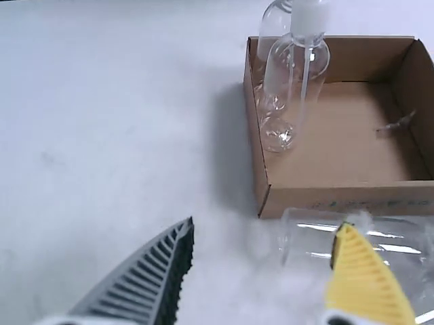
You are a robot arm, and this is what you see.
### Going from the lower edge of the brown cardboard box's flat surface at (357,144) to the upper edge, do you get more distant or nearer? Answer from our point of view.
More distant

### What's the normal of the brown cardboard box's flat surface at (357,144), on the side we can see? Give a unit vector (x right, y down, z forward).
(0.02, -0.51, -0.86)

